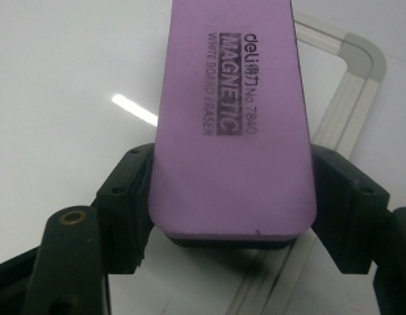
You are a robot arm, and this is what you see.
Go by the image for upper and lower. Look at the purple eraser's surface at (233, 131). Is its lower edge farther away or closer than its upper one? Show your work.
Normal (right, down, forward): [-0.07, -0.37, -0.93]
Result: Closer.

